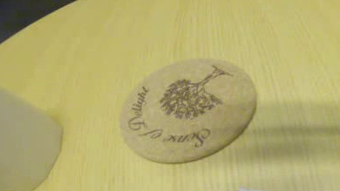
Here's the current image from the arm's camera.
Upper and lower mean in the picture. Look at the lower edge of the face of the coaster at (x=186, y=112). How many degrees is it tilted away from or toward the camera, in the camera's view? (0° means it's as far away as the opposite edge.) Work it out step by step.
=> Normal (right, down, forward): x=-0.35, y=-0.61, z=-0.71
Result: 36 deg toward
